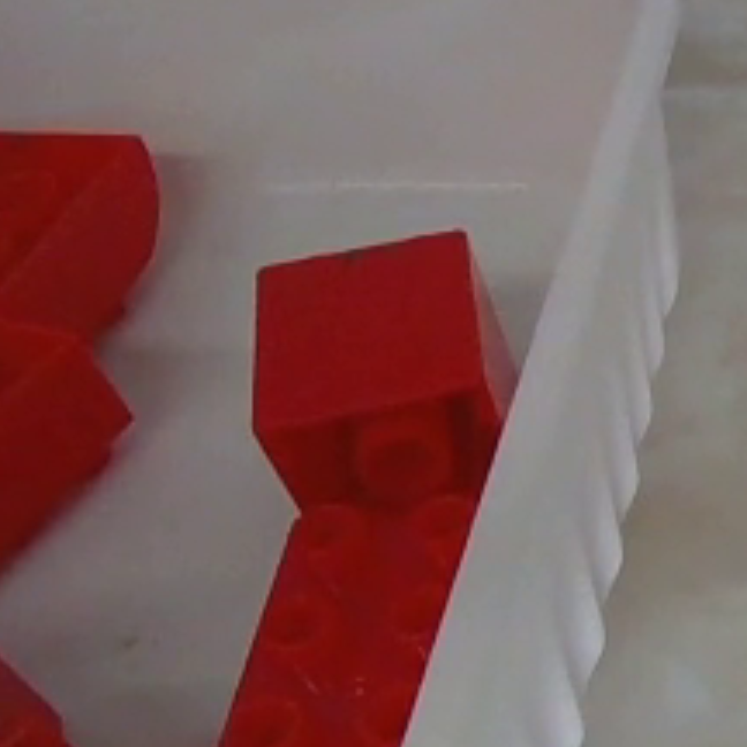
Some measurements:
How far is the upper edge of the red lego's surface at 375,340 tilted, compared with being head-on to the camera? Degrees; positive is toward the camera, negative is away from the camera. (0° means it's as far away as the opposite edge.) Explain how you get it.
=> Normal (right, down, forward): x=-0.29, y=-0.70, z=-0.66
Result: -48
